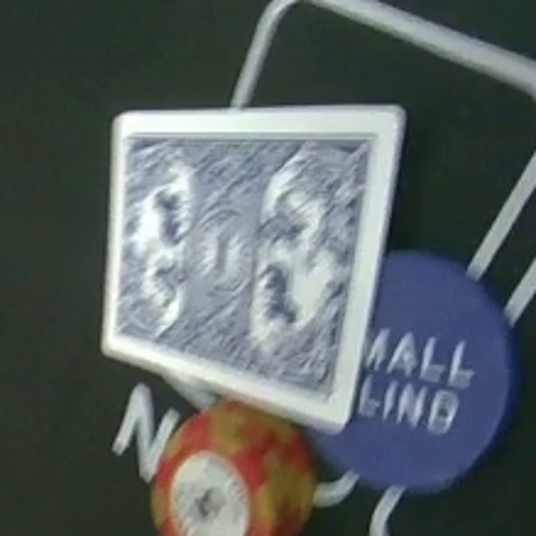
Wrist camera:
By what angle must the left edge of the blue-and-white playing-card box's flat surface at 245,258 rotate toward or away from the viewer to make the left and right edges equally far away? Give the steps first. Normal (right, down, forward): (-0.72, 0.07, -0.69)
Result: turn it toward the viewer by 48°
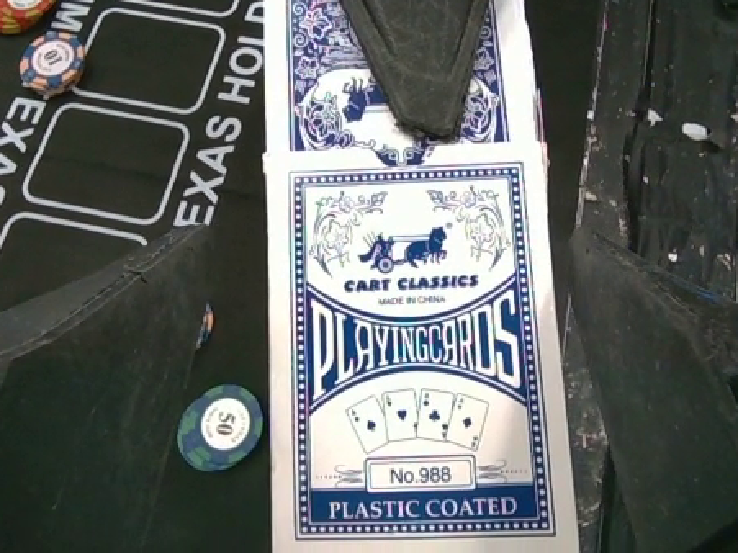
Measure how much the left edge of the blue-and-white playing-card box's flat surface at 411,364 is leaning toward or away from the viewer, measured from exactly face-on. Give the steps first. Normal (right, down, forward): (-0.12, -0.07, -0.99)
Result: away by 3°
